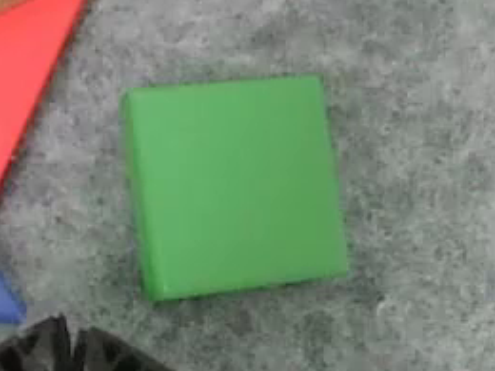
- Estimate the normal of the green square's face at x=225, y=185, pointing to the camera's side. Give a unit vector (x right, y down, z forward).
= [0.34, -0.15, -0.93]
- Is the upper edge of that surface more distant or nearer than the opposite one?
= more distant
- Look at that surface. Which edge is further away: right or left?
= right
